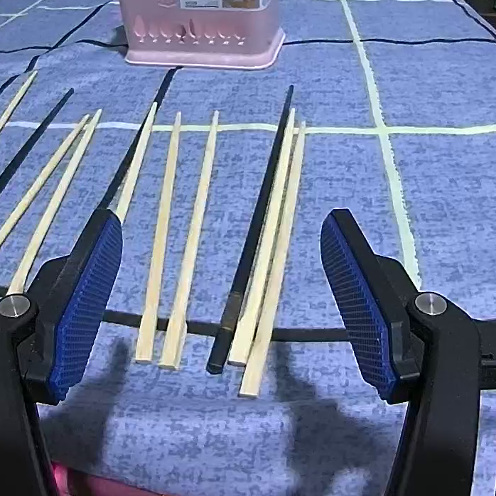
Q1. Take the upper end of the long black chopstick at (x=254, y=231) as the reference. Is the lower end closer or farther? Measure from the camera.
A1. closer

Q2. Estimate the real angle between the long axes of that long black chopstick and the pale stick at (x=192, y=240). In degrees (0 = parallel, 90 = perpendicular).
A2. 9°

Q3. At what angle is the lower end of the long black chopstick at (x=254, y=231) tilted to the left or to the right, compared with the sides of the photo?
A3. 15° left

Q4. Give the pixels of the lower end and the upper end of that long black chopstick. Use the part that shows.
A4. (x=212, y=374) and (x=292, y=85)

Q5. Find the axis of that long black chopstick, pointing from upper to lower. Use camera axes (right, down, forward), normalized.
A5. [-0.21, 0.75, -0.63]

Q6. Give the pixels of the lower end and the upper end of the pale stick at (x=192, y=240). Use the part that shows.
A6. (x=168, y=368) and (x=217, y=111)

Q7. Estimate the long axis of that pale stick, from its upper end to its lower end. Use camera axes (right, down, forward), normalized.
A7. [-0.05, 0.76, -0.65]

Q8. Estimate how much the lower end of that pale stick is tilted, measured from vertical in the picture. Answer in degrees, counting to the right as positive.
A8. -11

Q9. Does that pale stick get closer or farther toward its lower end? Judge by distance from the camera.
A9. closer

